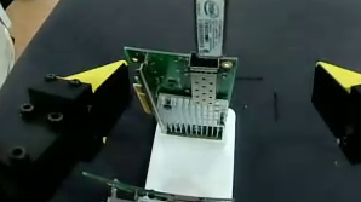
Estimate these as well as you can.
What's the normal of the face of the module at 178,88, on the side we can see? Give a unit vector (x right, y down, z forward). [-0.19, 0.86, -0.48]
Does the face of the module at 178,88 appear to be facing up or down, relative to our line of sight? down
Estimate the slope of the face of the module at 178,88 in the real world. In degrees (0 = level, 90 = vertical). 86 degrees
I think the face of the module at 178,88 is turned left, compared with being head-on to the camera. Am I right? yes
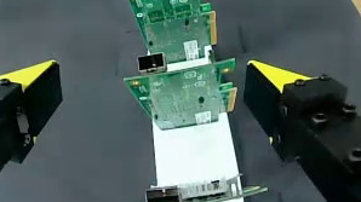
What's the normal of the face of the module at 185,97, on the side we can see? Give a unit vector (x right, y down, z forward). [0.12, 0.92, -0.36]
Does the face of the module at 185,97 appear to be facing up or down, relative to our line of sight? down
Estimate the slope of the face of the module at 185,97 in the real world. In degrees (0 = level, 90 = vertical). 90 degrees
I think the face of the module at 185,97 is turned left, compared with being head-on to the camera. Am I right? no
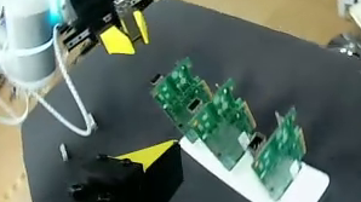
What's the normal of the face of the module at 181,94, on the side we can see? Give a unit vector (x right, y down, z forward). [0.58, 0.38, -0.72]
